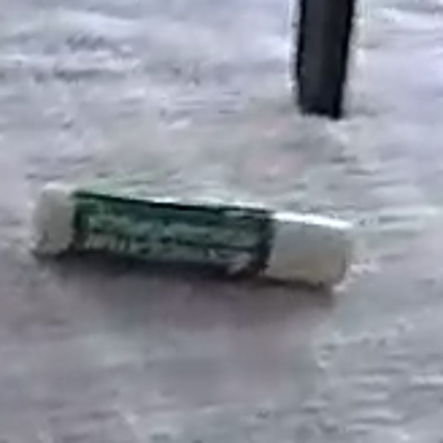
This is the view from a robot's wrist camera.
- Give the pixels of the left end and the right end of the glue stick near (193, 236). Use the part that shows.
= (33, 217) and (353, 260)
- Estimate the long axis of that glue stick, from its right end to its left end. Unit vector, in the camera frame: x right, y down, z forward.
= x=-0.98, y=-0.15, z=-0.17
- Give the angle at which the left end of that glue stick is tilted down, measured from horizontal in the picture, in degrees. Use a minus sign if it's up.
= -8
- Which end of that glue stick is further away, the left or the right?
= the right end
